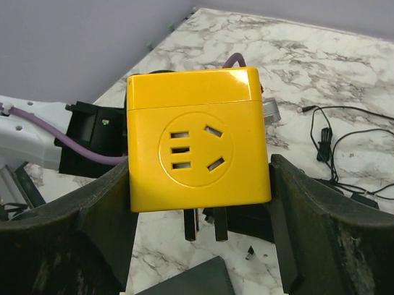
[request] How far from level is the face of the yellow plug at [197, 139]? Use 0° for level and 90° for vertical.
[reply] 35 degrees
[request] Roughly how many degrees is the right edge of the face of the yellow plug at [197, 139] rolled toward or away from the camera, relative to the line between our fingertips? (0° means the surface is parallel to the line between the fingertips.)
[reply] 2 degrees away from the camera
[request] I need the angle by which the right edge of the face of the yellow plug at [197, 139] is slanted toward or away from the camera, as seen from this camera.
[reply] 4 degrees toward the camera
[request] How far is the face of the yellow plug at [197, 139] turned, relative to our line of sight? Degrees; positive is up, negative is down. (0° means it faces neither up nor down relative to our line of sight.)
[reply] 5
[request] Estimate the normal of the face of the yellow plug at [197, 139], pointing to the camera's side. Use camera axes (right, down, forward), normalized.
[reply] x=-0.07, y=-0.07, z=-1.00
